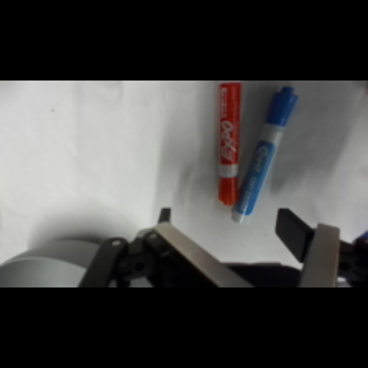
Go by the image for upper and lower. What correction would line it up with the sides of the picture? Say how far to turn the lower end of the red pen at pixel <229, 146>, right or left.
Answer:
Turn it right by 1 degree.
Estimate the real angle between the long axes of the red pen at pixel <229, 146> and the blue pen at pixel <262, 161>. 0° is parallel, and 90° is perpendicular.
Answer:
16 degrees.
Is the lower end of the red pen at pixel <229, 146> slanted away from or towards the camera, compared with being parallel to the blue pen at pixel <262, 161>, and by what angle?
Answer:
Away by 4 degrees.
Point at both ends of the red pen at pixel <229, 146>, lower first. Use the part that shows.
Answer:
<228, 204> and <231, 80>
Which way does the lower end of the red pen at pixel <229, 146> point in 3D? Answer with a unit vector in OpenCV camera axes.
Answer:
x=0.04, y=0.96, z=0.28
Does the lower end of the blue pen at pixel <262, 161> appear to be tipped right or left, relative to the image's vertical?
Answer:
Left.
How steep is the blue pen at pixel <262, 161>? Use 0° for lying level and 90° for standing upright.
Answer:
3 degrees.
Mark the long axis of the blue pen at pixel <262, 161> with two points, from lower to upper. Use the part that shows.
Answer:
<239, 223> and <289, 87>
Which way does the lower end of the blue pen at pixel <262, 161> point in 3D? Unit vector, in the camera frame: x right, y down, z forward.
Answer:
x=-0.24, y=0.93, z=0.27
